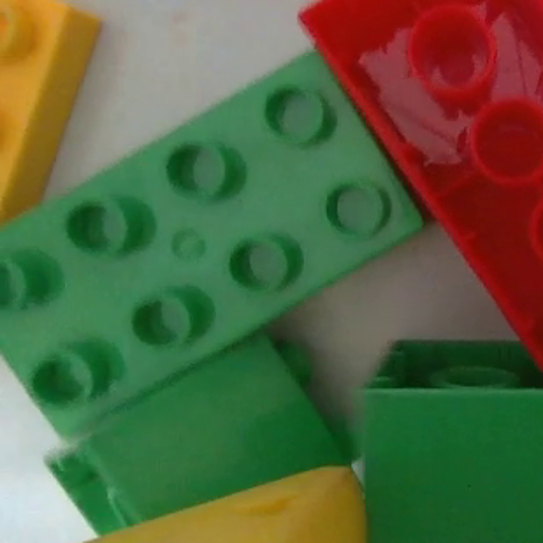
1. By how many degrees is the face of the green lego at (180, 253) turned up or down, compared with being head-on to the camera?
6° down
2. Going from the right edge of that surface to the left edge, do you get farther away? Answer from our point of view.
Yes
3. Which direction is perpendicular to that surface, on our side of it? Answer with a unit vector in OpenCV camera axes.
(-0.29, 0.13, -0.95)
